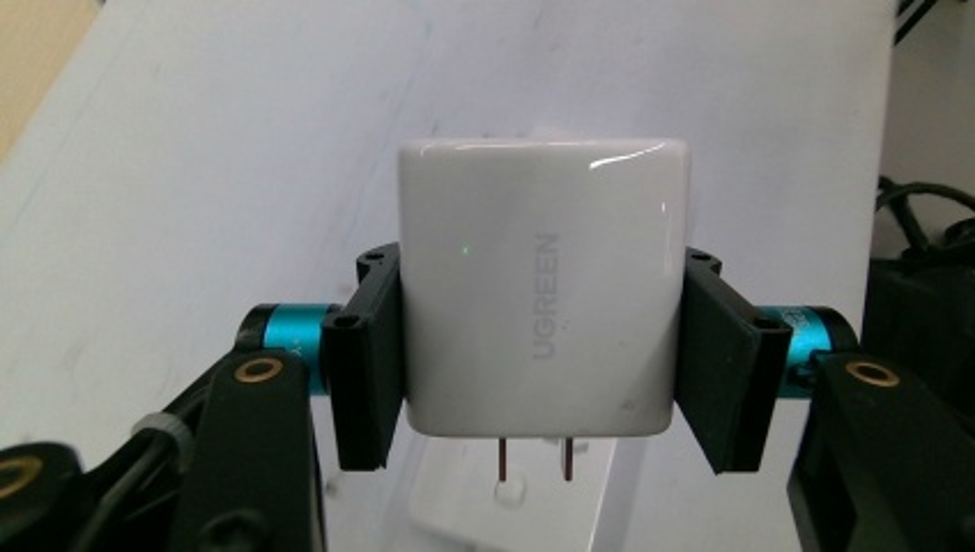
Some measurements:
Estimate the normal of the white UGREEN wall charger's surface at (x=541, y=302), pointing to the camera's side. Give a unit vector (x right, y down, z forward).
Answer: x=-0.02, y=0.20, z=-0.98
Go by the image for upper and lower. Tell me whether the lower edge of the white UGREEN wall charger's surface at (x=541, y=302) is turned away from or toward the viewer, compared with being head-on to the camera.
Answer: Away from the viewer
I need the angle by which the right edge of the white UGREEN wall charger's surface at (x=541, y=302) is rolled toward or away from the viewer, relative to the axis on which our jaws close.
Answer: 1° toward the viewer
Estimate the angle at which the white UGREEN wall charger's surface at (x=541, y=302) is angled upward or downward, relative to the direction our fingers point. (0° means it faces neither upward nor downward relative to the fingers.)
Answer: 6° upward
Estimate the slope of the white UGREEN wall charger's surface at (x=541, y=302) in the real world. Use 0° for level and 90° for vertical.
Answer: 26°
